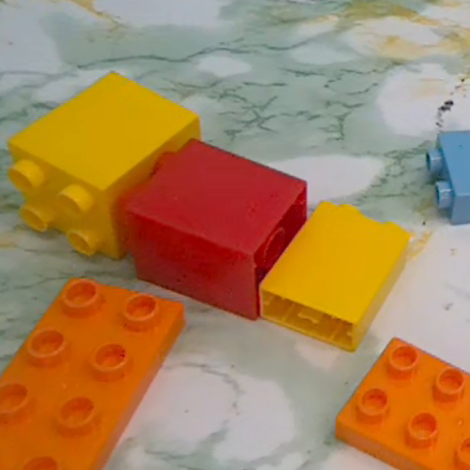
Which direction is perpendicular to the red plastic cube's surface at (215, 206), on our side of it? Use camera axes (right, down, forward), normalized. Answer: [-0.08, -0.66, -0.75]
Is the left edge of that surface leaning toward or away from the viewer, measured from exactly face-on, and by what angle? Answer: 7° away
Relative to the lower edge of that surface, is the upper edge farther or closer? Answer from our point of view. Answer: farther
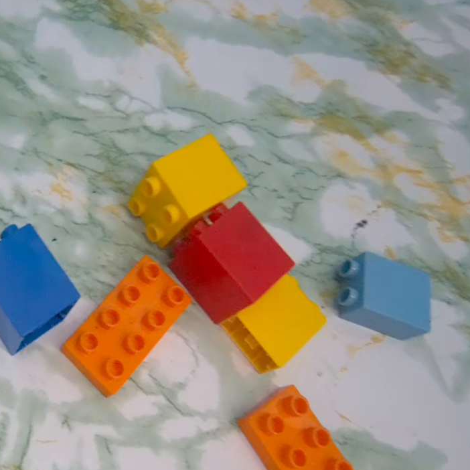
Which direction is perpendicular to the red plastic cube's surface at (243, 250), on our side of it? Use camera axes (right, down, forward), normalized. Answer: [0.52, -0.45, -0.73]
